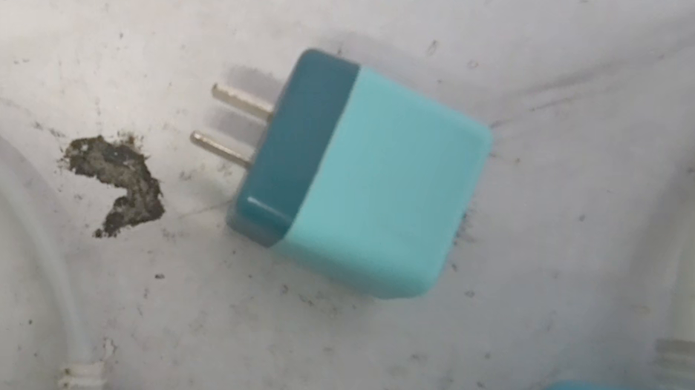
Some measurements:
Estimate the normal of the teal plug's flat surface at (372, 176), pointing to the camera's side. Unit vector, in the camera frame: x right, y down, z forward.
(0.33, -0.20, -0.92)

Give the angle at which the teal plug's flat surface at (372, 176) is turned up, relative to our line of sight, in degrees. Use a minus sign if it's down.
14

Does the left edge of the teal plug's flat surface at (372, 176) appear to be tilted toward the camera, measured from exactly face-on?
Yes.

